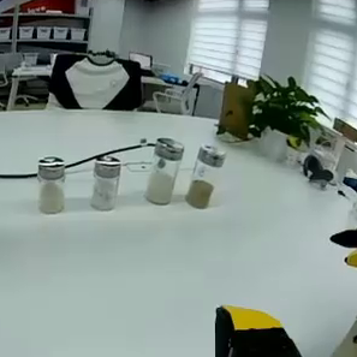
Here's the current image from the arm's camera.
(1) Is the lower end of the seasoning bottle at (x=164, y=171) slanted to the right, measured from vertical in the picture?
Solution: No
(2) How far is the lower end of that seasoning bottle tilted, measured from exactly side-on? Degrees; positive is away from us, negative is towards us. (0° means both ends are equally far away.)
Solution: 23
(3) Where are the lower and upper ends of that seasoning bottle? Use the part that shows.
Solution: (x=156, y=203) and (x=171, y=139)
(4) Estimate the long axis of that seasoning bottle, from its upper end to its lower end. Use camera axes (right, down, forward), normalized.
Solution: (-0.24, 0.88, 0.40)
